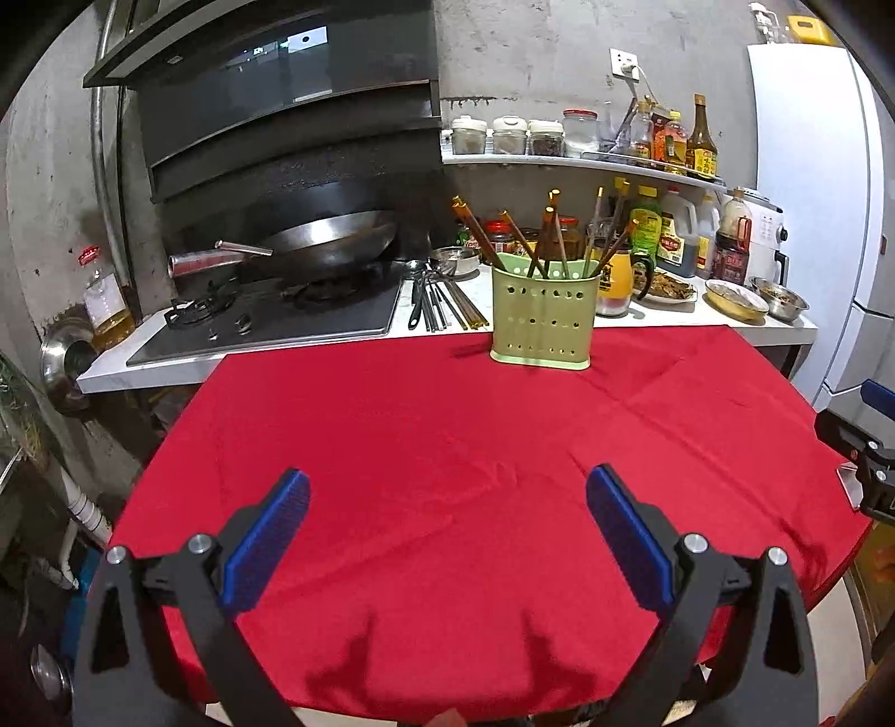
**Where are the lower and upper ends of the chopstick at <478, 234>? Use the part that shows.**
<502, 272> and <453, 197>

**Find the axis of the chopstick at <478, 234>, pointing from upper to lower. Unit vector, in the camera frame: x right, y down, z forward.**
x=0.49, y=0.44, z=0.75

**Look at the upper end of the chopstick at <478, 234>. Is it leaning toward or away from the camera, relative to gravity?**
toward

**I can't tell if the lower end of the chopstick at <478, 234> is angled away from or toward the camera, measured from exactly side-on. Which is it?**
away

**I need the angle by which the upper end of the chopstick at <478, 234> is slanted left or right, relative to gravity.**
27 degrees left

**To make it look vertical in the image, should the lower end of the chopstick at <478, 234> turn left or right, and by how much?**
turn it 33 degrees left

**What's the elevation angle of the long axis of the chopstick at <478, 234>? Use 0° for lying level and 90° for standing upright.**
54 degrees

